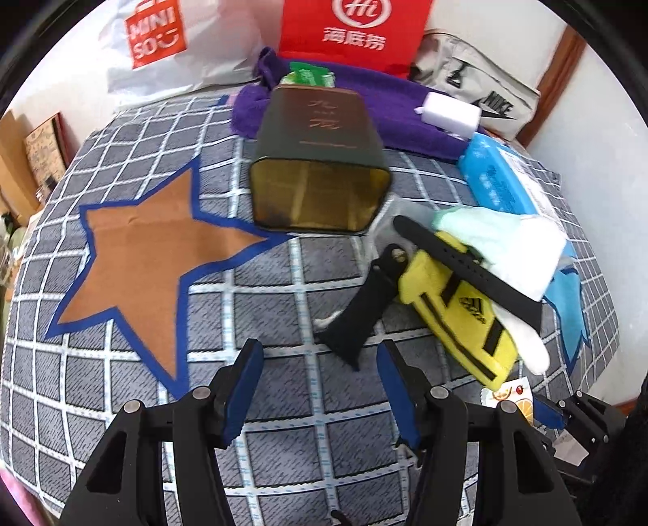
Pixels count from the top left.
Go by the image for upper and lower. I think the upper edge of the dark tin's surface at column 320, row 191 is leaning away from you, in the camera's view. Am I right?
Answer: No.
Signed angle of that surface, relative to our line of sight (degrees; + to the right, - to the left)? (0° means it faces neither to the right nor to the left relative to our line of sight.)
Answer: 2
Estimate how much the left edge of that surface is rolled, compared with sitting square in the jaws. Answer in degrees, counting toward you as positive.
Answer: 2
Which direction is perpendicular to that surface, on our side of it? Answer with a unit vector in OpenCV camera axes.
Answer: [0.03, 0.88, -0.47]
